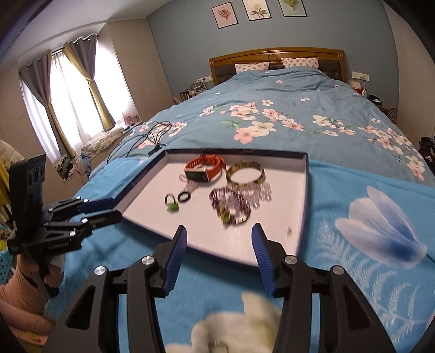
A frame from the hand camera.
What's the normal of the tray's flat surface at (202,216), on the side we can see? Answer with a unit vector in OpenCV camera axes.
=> (-0.24, -0.76, -0.60)
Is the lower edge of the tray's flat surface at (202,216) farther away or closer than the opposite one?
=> closer
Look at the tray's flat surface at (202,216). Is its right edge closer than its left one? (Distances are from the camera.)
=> yes
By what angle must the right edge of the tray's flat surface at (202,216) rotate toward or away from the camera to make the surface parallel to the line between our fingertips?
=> turn it away from the camera by 14 degrees
